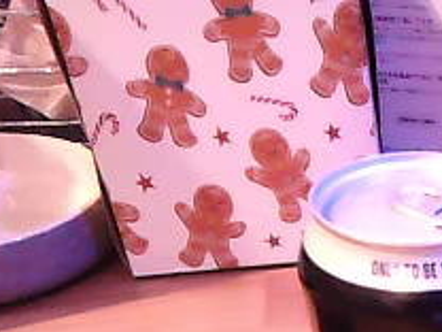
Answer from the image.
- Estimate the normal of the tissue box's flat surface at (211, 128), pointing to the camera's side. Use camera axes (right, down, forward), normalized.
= x=-0.04, y=0.38, z=-0.92
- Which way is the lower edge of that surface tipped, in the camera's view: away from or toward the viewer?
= away
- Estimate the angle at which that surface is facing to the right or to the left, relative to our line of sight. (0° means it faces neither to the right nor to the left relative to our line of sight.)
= 3° left
